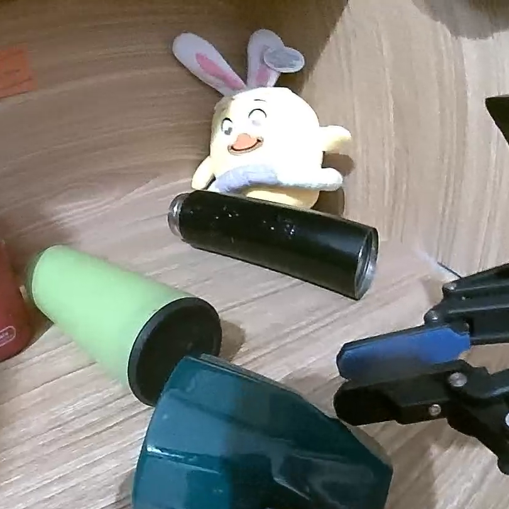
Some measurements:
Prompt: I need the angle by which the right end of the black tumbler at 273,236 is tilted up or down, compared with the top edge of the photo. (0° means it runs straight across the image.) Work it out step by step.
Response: Ends: right 374,271; left 168,211
Result: down by 16°

